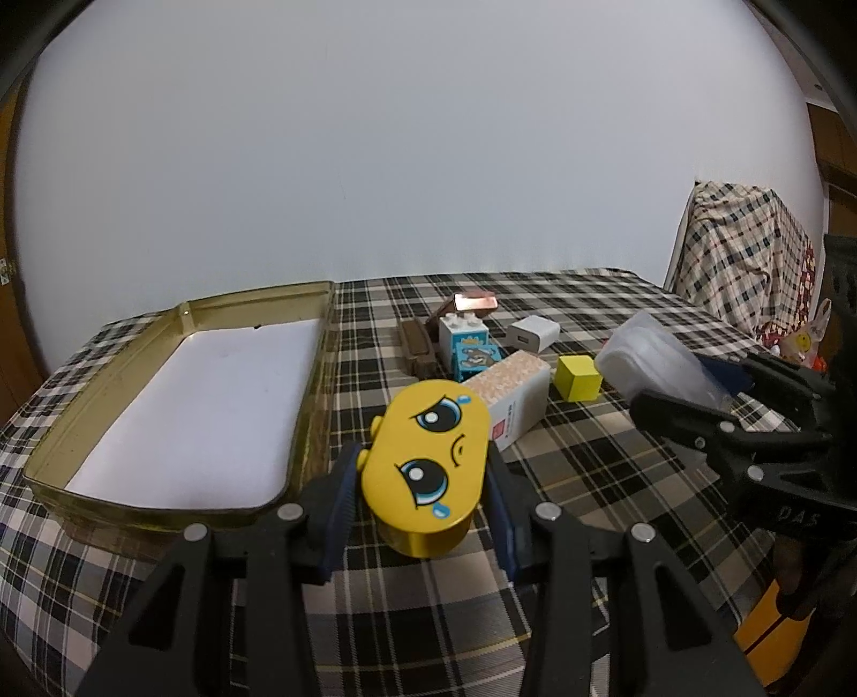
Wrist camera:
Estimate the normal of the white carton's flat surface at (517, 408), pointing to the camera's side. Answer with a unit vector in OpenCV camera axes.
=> [0.67, 0.29, -0.68]
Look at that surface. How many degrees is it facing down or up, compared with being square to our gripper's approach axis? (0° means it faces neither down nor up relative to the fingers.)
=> 10° down
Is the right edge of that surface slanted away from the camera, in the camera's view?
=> yes
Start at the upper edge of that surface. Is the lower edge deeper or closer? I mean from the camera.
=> deeper
